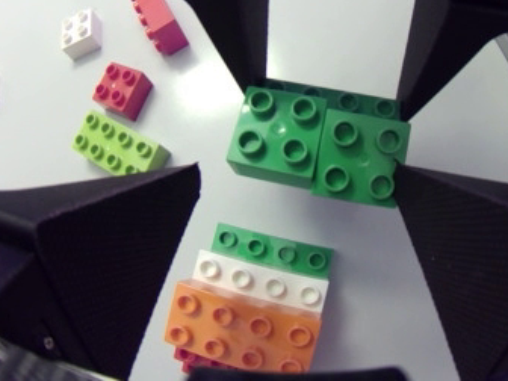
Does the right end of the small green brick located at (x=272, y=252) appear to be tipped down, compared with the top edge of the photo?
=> yes
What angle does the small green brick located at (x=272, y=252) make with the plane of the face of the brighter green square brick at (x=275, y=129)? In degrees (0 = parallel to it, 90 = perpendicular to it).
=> 1 deg
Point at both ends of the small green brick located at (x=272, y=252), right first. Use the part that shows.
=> (x=330, y=264) and (x=214, y=235)
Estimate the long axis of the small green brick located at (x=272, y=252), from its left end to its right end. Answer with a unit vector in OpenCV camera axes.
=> (0.95, 0.24, -0.20)
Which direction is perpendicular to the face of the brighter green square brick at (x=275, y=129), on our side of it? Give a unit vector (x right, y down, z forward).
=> (-0.14, -0.19, -0.97)
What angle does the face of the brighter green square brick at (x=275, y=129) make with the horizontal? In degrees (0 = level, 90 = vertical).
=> 2 deg
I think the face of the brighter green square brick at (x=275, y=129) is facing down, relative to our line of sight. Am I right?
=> no
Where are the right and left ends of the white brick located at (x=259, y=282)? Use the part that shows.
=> (x=325, y=296) and (x=195, y=263)
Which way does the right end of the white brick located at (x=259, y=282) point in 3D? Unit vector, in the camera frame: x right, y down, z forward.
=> (0.96, 0.22, -0.20)
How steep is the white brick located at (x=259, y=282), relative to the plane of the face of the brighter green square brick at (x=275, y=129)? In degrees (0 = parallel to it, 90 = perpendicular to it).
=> 1 deg
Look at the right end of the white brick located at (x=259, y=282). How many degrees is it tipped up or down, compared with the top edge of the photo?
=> down by 14 deg
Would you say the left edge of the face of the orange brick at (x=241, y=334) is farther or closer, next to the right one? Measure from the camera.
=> farther
